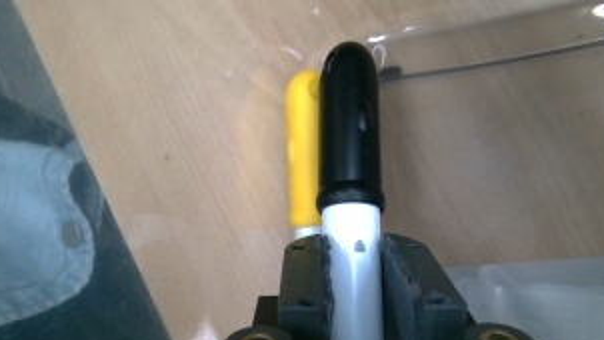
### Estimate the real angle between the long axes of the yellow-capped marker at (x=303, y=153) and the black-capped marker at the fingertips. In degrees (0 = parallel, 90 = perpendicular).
9 deg

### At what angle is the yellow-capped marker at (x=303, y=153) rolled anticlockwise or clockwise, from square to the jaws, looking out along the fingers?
anticlockwise by 1 deg

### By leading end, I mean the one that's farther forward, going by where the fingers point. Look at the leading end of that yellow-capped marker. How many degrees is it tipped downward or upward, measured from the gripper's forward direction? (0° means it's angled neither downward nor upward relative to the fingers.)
upward by 74 deg

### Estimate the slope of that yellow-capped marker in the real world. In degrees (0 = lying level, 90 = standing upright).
3 deg

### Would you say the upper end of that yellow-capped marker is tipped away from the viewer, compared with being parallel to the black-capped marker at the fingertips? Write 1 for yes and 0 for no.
0

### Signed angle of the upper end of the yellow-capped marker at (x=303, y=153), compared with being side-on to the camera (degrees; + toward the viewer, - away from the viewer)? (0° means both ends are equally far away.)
-9

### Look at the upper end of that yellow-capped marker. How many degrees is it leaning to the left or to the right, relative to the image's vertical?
0 deg

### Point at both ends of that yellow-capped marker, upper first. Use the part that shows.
(x=302, y=68) and (x=304, y=233)

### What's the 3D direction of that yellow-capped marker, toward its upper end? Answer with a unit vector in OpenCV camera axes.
x=0.00, y=-0.99, z=0.12

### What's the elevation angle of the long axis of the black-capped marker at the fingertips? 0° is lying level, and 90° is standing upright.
6 deg

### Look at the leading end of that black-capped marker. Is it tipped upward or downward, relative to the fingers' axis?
upward

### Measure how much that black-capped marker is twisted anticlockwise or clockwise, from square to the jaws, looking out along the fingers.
0 deg

